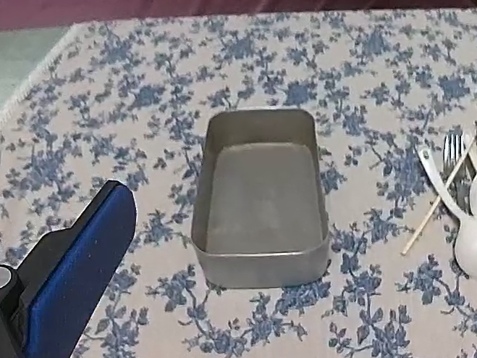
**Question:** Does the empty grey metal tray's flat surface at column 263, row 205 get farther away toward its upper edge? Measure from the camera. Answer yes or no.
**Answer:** Yes

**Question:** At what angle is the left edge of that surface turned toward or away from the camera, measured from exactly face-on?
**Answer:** Away by 6 degrees

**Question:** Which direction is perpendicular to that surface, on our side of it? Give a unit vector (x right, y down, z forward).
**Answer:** [-0.11, -0.69, -0.71]

